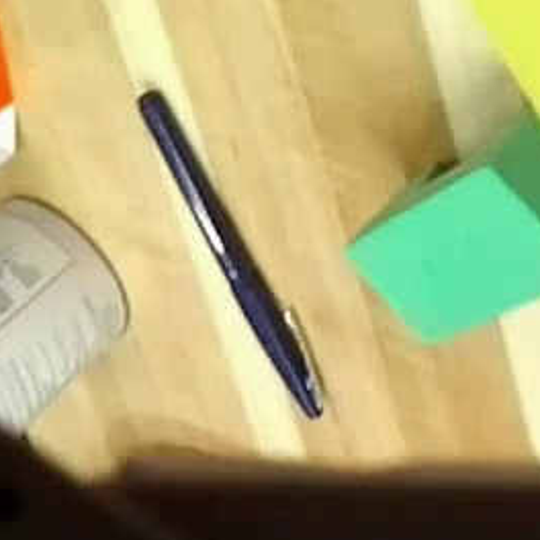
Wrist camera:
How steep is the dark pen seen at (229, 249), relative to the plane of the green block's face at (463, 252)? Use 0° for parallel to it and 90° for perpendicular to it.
1°
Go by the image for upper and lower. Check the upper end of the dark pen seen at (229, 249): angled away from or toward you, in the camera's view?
toward me
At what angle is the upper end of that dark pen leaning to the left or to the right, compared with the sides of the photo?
to the left by 28°
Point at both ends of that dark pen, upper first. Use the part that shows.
(144, 92) and (320, 416)
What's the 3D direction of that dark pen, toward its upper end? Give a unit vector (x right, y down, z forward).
(-0.41, -0.80, -0.44)
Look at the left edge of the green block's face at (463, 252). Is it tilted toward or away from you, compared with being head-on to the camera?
away from me
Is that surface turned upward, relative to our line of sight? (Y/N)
N
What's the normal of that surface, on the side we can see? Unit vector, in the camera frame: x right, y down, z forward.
(-0.60, 0.62, -0.51)
